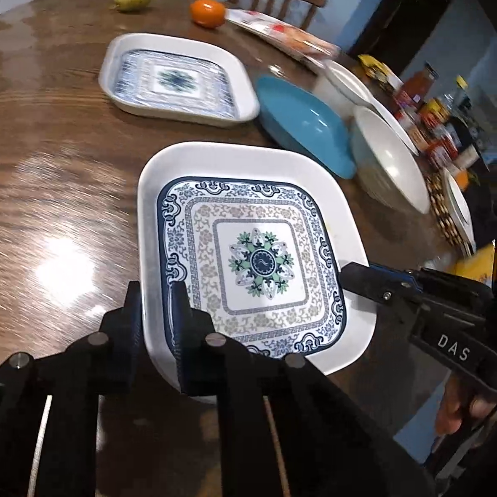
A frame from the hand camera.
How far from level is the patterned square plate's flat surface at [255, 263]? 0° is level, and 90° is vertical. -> 3 degrees
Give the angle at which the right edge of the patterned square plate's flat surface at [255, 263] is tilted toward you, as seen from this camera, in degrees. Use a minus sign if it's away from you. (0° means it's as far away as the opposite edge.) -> -27
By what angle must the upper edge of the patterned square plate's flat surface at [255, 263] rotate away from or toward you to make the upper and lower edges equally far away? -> turn it 18 degrees toward me
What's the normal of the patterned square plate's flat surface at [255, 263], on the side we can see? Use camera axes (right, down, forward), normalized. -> [0.40, -0.32, -0.85]
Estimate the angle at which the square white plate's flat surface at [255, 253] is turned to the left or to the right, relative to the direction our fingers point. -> 6 degrees right
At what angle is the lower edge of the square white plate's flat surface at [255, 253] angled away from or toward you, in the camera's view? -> 20 degrees toward
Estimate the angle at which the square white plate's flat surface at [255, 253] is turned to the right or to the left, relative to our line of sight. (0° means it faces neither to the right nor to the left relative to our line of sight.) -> 27 degrees right
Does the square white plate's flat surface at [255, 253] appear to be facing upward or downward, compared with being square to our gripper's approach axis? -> up
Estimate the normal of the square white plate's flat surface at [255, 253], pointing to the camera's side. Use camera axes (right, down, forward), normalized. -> [0.40, -0.32, -0.86]
